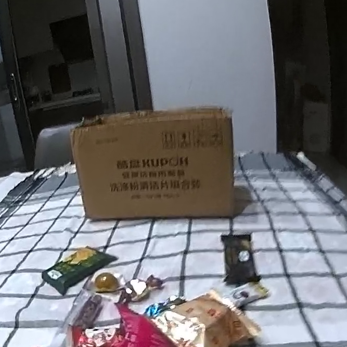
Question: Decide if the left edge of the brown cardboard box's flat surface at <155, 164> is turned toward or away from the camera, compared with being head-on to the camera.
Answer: away

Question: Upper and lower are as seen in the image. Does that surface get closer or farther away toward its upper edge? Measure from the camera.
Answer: closer

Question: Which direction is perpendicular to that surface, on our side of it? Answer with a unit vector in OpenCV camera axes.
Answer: x=-0.12, y=0.31, z=-0.94

